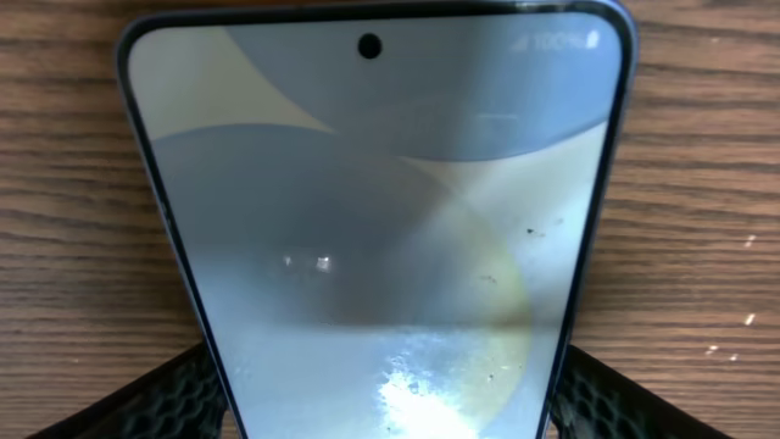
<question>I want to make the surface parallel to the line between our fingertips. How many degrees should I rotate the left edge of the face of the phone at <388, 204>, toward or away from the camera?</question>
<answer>Turn it toward the camera by 1 degree.</answer>
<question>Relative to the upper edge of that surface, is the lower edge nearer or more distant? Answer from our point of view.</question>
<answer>More distant.</answer>
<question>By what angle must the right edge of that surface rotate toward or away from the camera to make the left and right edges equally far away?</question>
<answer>Turn it away from the camera by 1 degree.</answer>
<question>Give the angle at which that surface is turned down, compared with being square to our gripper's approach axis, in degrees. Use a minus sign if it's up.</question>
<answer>4</answer>
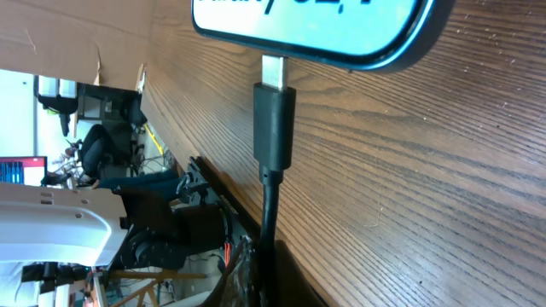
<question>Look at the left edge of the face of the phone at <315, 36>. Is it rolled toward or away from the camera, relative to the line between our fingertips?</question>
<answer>Away.</answer>
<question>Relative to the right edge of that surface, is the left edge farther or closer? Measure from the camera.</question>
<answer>Farther.</answer>
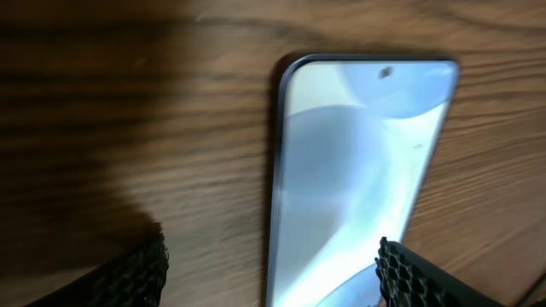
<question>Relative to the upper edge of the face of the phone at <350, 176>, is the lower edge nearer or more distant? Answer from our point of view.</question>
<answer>More distant.</answer>
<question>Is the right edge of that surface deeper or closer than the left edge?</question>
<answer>Deeper.</answer>
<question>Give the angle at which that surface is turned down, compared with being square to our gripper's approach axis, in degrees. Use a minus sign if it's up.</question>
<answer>1</answer>
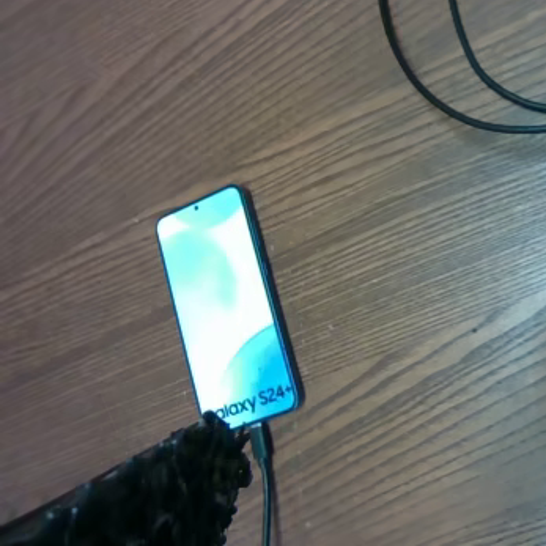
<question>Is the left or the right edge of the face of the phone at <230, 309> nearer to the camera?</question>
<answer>Right.</answer>
